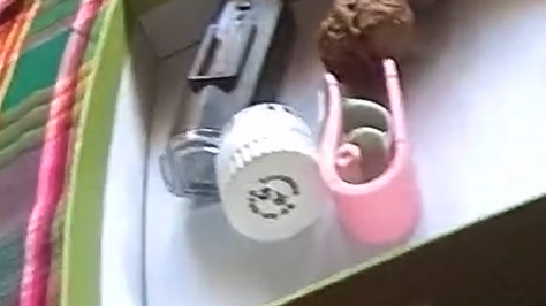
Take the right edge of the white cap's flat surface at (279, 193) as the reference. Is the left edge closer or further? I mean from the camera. Closer
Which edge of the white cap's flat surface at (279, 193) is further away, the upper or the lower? Lower
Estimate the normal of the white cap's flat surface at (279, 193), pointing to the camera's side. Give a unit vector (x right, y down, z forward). [0.09, 0.55, -0.83]
